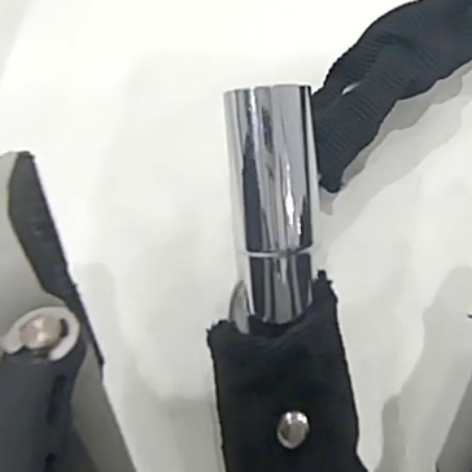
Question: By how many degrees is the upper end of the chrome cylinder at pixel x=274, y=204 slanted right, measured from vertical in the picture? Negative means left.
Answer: -3

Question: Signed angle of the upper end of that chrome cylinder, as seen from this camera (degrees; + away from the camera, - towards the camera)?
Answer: -5

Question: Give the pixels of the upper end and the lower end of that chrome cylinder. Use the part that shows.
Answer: x=269, y=85 and x=280, y=323

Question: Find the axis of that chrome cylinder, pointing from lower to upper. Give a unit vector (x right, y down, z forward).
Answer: [-0.05, -0.99, -0.13]

